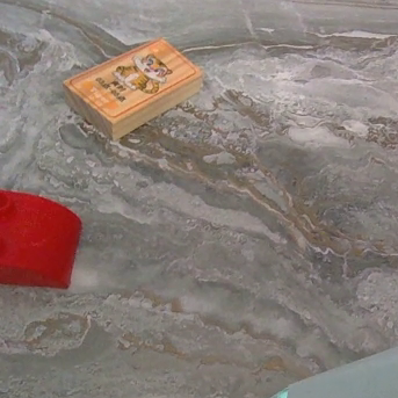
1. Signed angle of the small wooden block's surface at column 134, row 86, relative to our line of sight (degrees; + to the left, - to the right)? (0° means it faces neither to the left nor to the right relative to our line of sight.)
-3
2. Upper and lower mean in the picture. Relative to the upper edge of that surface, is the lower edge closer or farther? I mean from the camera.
closer
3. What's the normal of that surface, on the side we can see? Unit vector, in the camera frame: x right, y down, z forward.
(0.10, -0.53, -0.84)
